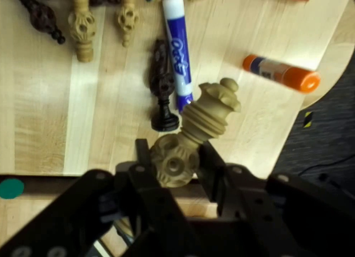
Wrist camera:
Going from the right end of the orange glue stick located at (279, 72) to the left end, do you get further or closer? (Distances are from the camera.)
further
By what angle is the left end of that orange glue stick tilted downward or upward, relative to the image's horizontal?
20° upward
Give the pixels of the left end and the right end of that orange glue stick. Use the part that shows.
(244, 60) and (317, 86)
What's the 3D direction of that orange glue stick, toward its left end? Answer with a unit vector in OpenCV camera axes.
(-0.35, -0.44, 0.83)
